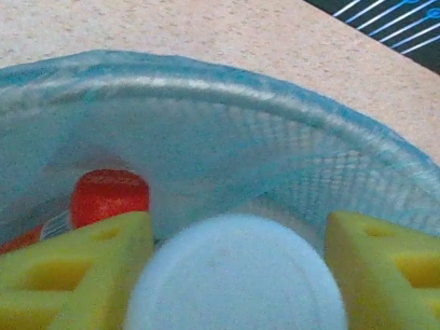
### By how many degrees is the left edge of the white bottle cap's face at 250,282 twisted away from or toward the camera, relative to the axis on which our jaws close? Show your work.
Normal (right, down, forward): [0.09, -0.48, -0.87]
Line between the fingertips: [1.00, -0.01, -0.04]
Result: 7° toward the camera.

